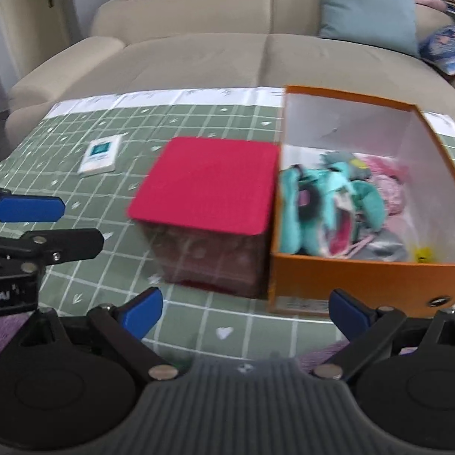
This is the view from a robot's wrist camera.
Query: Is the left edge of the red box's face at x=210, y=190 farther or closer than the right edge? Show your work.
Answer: Normal (right, down, forward): [-0.09, -0.61, -0.79]
Result: Farther.
